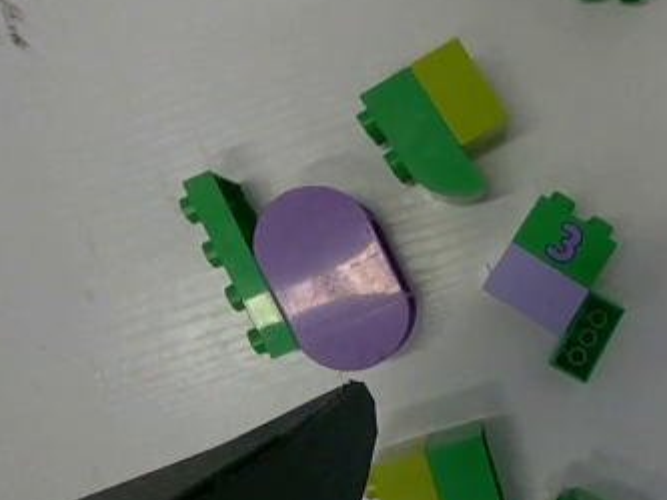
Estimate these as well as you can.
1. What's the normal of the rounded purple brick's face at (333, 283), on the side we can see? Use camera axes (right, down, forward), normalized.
(-0.17, -0.04, -0.98)
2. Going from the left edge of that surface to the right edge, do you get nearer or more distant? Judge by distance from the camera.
nearer
